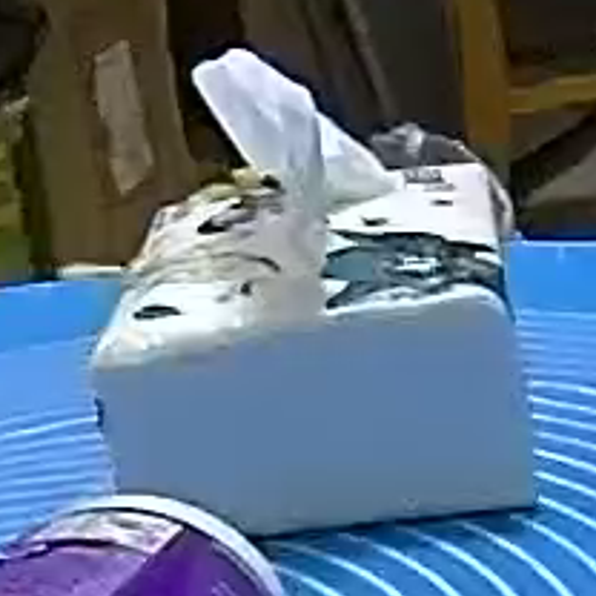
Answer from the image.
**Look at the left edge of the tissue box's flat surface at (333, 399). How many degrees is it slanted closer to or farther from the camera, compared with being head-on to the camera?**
3° farther.

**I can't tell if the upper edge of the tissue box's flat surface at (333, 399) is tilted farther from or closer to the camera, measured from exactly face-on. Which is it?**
Closer.

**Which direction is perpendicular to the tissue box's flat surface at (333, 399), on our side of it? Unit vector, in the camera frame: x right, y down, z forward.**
(-0.06, 0.23, -0.97)

